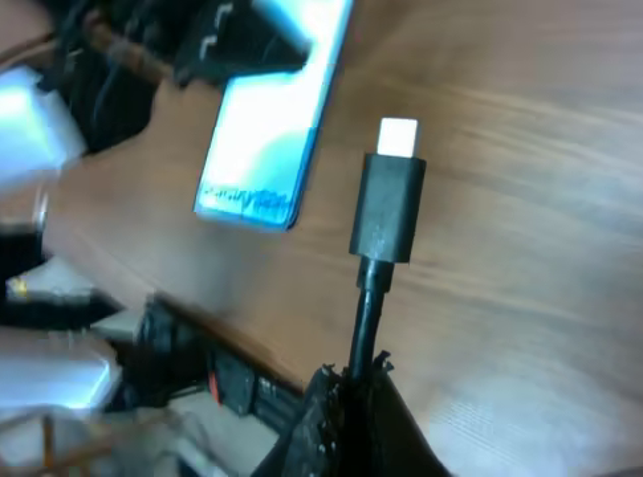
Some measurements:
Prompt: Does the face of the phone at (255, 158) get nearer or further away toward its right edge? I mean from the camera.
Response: nearer

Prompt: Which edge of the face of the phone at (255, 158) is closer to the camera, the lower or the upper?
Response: the lower edge

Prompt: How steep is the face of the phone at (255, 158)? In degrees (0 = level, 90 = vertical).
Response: 8 deg

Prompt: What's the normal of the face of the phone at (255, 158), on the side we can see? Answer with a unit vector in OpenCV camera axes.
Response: (-0.59, -0.09, -0.80)

